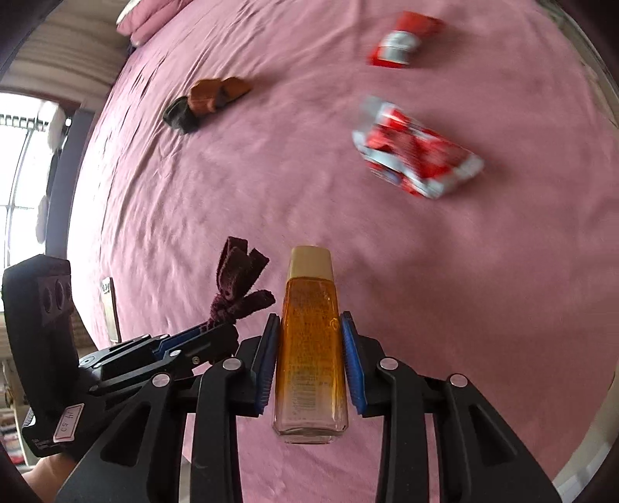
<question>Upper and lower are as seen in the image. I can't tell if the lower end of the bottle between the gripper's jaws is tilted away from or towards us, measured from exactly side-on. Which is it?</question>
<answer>Towards</answer>
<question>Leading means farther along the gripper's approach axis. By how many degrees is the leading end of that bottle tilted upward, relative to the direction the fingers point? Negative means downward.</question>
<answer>24</answer>
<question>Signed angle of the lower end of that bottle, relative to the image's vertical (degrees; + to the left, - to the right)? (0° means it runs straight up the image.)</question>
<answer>1</answer>
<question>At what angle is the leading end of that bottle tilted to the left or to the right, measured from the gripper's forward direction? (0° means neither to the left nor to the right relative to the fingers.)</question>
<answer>1° right</answer>
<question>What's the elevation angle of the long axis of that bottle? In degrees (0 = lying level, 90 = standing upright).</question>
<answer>44°</answer>
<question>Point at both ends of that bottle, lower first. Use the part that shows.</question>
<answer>308,443 and 312,246</answer>
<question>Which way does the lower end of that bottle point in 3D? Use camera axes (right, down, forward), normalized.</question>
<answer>x=-0.02, y=0.60, z=-0.80</answer>
